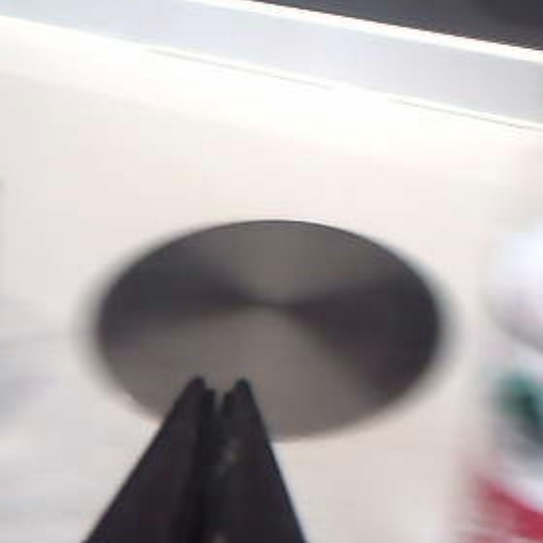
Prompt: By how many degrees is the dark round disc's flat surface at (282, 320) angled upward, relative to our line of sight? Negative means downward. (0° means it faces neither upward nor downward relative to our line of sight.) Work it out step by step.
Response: Normal (right, down, forward): (0.05, -0.84, -0.53)
Result: 55

